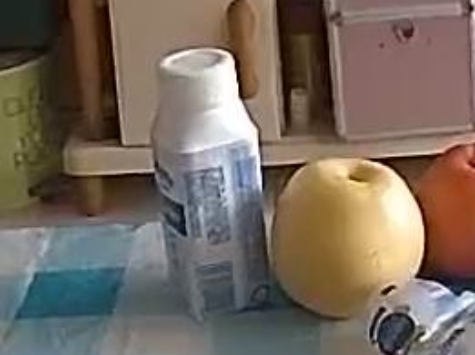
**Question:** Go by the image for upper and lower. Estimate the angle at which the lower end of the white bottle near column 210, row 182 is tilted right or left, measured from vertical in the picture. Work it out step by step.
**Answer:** Ends: lower column 224, row 315; upper column 195, row 48
Result: 6° right.

